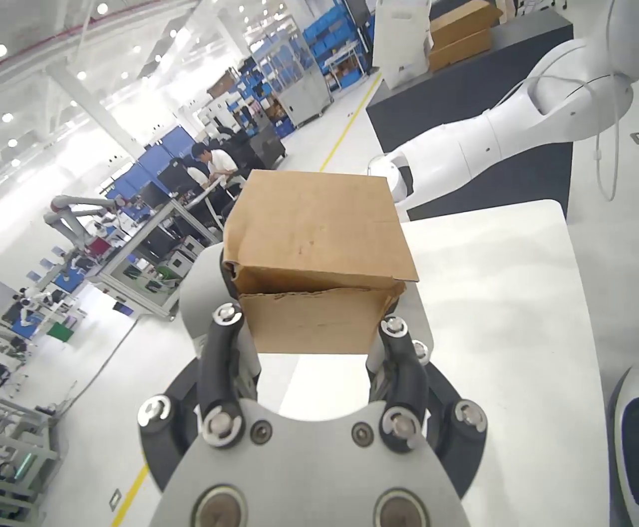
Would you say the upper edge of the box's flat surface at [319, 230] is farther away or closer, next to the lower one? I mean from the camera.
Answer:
farther away
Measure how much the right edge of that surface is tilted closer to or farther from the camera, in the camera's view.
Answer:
5 deg farther
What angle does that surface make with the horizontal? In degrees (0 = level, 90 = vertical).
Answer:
36 deg
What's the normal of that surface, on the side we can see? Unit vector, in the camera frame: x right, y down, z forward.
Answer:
(0.06, -0.64, -0.77)
